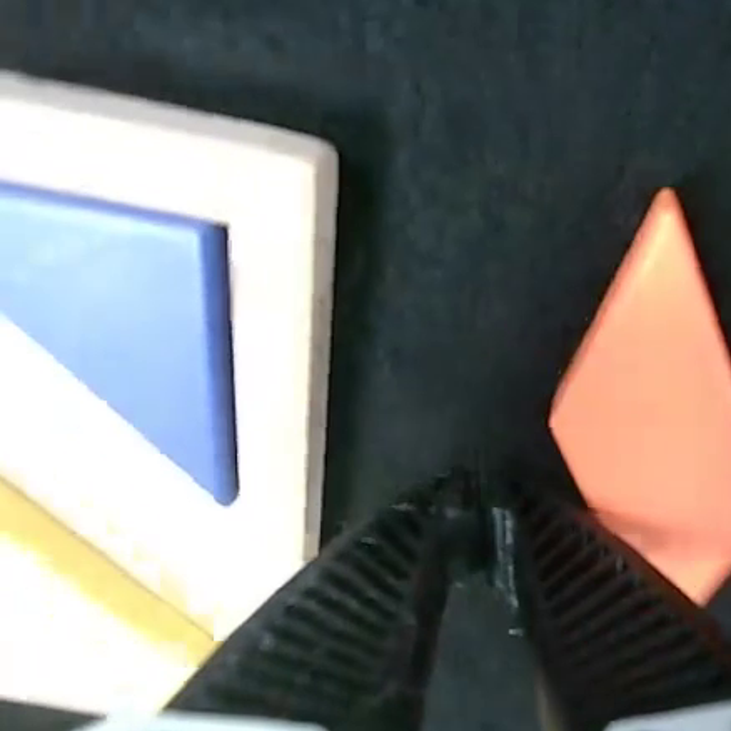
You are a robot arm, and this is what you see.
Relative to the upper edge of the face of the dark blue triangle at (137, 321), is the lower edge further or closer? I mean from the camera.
Further.
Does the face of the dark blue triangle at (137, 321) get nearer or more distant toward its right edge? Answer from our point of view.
Nearer.
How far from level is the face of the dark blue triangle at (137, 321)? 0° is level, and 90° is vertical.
2 deg.
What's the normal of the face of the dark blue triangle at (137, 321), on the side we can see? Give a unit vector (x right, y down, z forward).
x=-0.26, y=0.53, z=-0.81
